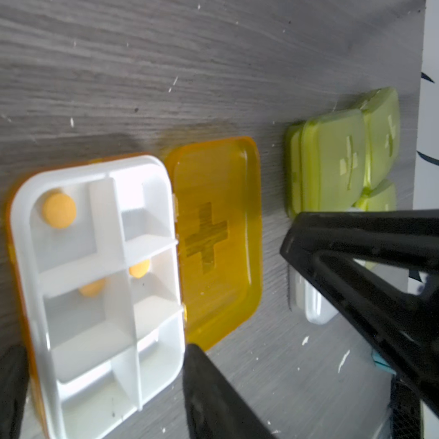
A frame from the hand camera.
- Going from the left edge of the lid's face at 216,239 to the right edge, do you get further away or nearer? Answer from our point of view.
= further away
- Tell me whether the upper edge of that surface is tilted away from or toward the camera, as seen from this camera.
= toward the camera
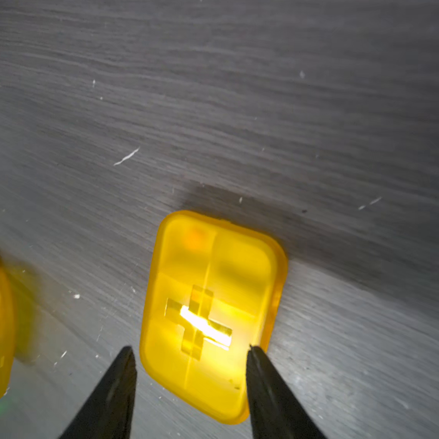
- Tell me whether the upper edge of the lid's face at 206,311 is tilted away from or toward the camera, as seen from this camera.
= toward the camera
